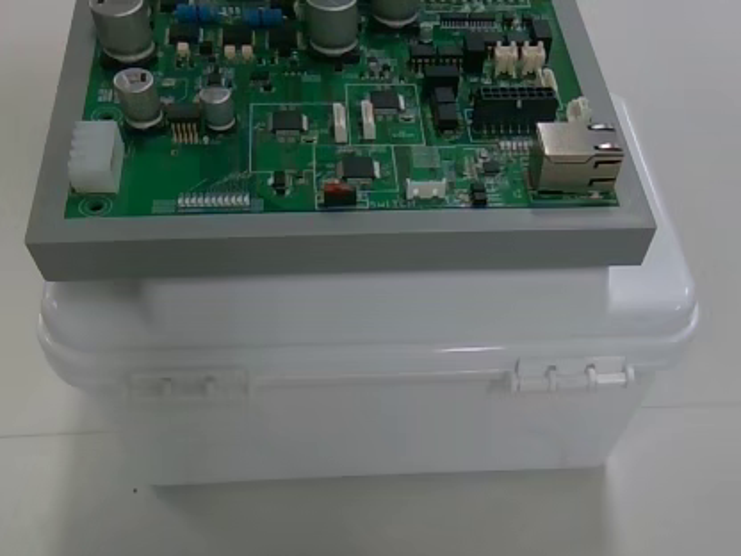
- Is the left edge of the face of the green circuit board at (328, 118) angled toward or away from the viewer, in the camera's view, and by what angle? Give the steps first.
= Normal (right, down, forward): (0.00, -0.73, -0.68)
Result: away from the viewer by 3°
